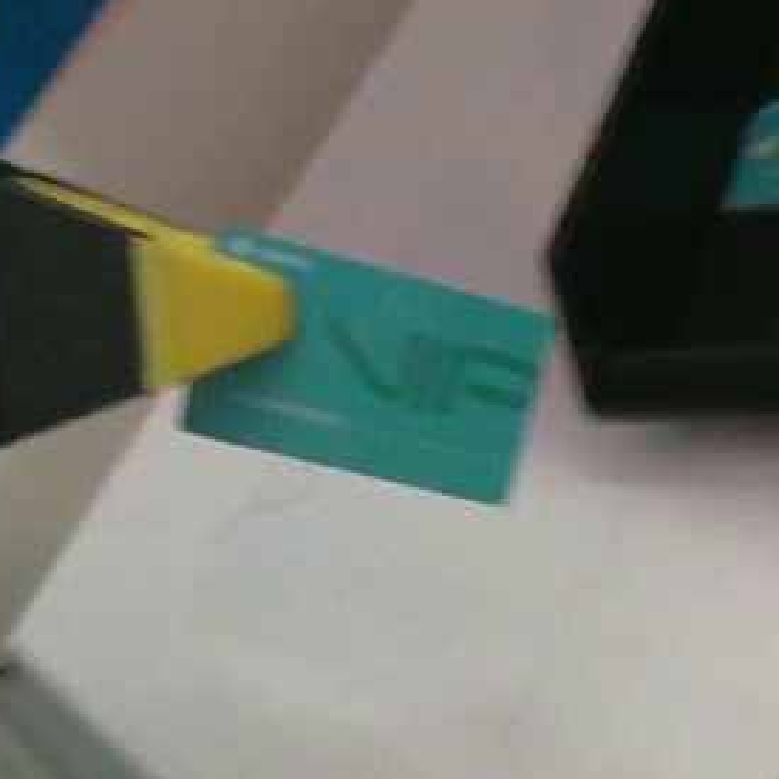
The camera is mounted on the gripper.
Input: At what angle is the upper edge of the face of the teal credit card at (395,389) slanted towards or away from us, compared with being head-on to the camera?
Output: towards by 6°
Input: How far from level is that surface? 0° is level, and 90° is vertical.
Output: 60°
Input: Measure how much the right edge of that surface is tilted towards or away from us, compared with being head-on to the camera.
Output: towards by 2°
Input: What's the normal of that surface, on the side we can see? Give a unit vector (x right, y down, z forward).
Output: [-0.05, 0.10, -0.99]
